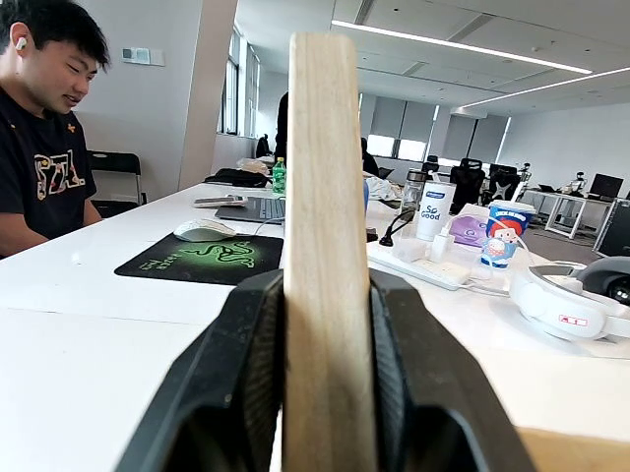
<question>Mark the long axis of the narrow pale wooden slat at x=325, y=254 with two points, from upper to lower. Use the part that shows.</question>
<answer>x=320, y=33 and x=331, y=471</answer>
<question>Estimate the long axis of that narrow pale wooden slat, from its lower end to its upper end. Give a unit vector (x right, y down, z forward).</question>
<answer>(-0.01, -0.91, 0.41)</answer>
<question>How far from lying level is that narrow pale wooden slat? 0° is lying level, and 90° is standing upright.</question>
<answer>50°</answer>
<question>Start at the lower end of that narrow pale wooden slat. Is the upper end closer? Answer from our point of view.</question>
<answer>nope</answer>
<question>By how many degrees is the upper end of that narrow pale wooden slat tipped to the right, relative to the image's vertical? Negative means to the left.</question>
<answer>-1</answer>
